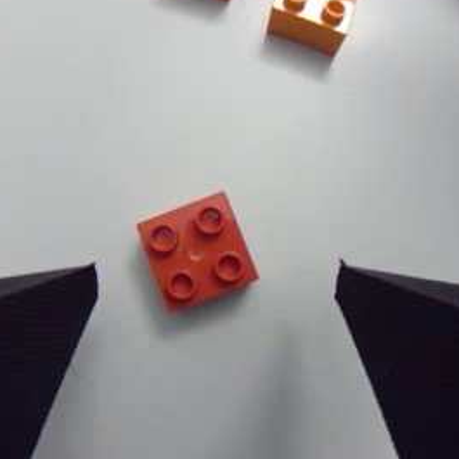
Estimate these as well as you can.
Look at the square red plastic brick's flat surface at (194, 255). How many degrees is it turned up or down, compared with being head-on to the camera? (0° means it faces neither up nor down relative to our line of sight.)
0 deg.
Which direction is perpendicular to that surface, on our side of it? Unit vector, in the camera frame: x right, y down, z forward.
[0.06, -0.07, -1.00]
